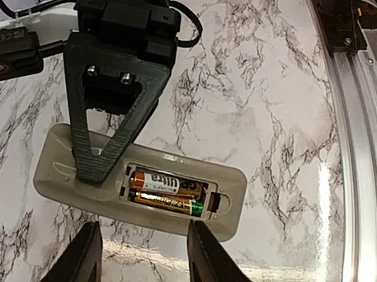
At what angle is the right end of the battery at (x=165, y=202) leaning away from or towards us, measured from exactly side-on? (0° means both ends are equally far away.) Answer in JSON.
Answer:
{"direction": "away", "degrees": 7}
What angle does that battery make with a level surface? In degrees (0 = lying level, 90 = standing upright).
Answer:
23°.
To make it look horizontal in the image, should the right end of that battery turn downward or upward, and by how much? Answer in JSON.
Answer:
{"turn": "up", "degrees": 11}
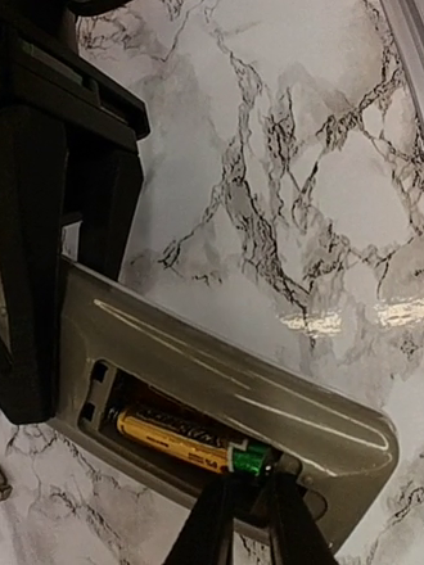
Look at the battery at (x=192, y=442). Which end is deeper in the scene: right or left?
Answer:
The left end.
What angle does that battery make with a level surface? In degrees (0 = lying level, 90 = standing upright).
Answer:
2°.
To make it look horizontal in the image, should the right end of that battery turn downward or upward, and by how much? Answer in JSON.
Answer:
{"turn": "up", "degrees": 18}
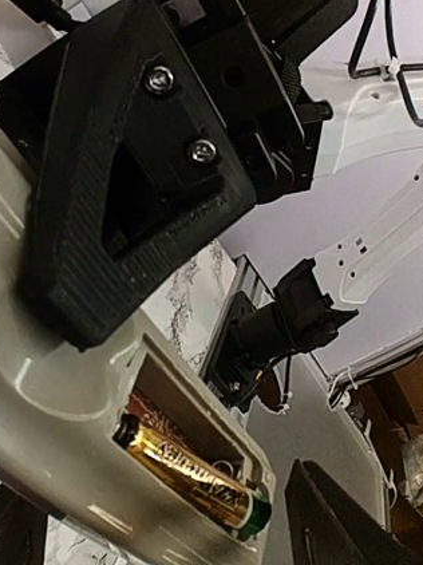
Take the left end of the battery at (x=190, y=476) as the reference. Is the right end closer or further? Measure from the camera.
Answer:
Further.
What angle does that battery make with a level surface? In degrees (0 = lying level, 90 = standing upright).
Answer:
5°.
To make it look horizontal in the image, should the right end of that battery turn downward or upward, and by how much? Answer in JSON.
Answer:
{"turn": "up", "degrees": 35}
